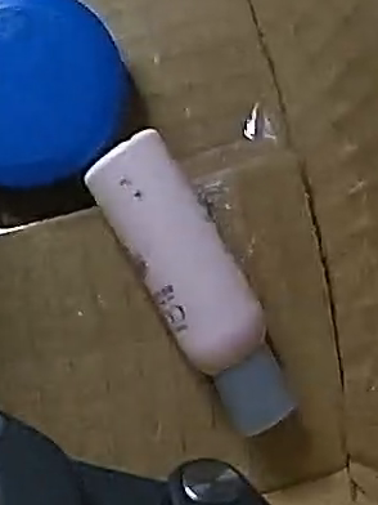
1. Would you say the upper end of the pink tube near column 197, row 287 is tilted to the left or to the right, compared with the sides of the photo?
To the left
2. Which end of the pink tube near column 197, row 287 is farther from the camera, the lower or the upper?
The lower end
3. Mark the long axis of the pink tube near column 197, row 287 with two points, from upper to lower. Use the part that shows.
column 114, row 147 and column 271, row 431
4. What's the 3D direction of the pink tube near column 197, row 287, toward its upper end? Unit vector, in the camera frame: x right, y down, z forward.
[-0.53, -0.84, -0.09]
